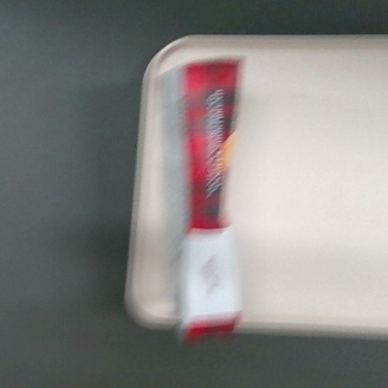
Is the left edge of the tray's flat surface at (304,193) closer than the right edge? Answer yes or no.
Yes.
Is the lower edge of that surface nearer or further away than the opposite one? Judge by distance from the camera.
Further away.
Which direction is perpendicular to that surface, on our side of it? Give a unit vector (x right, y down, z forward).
x=0.30, y=0.12, z=-0.95
